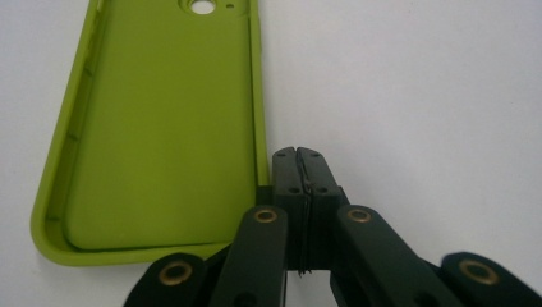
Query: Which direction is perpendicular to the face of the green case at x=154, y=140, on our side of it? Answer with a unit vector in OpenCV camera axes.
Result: (0.06, -0.39, -0.92)
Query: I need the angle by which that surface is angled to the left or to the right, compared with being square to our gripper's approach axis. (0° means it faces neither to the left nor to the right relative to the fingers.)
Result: 4 degrees right
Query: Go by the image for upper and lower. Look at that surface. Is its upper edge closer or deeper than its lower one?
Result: Deeper
